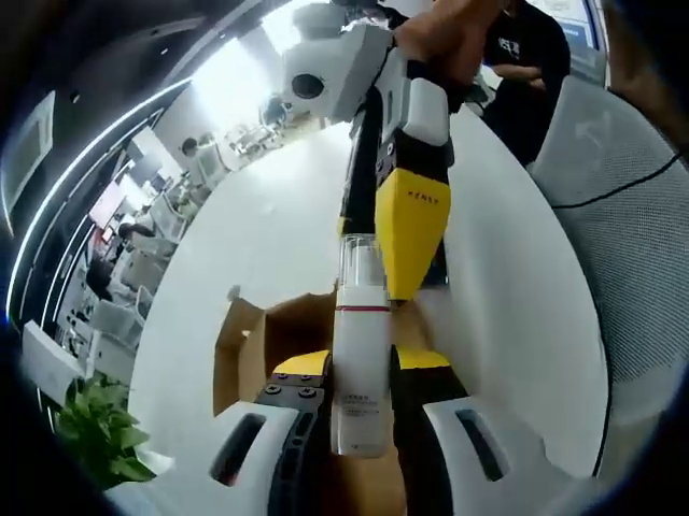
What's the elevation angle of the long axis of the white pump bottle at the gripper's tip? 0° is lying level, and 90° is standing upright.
11°
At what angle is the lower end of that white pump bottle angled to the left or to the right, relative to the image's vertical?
0°
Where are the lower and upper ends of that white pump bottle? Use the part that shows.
<360, 458> and <361, 233>
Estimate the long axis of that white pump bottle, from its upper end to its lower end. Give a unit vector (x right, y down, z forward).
(-0.03, 0.91, -0.42)
